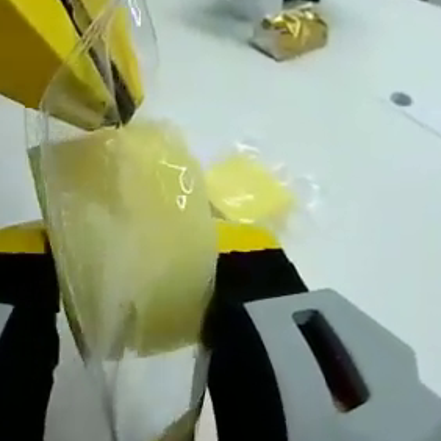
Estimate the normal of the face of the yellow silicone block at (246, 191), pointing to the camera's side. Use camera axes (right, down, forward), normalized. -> (-0.02, -0.60, -0.80)
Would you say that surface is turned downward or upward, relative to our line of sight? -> Upward.
